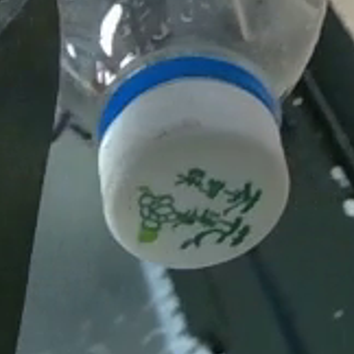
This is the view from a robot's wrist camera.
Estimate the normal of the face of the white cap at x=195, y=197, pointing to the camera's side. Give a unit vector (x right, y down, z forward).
[0.05, 0.62, -0.78]
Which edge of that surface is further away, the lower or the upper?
lower
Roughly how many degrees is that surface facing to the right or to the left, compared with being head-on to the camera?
right by 5°
